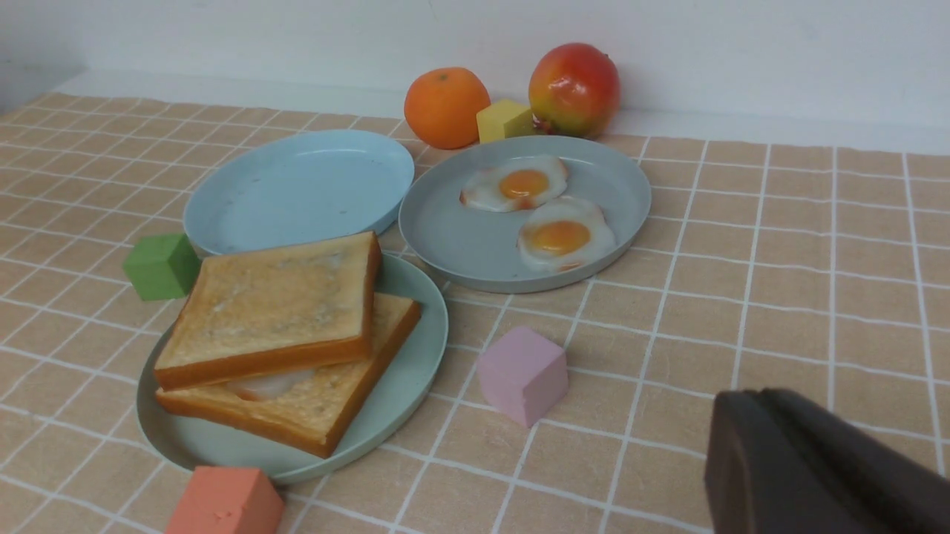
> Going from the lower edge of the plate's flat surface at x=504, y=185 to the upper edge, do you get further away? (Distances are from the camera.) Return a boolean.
true
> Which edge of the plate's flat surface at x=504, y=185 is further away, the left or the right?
the left edge
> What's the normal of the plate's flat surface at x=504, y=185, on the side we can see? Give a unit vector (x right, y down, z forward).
(-0.19, -0.73, -0.66)
